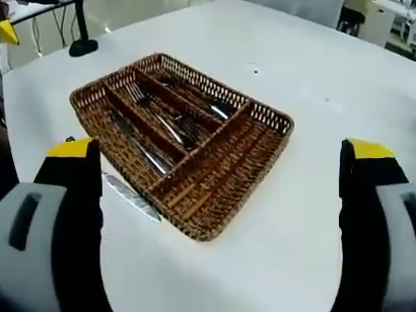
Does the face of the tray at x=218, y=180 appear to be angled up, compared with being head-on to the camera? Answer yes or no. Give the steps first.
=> Normal (right, down, forward): [0.04, -0.54, -0.84]
Result: yes
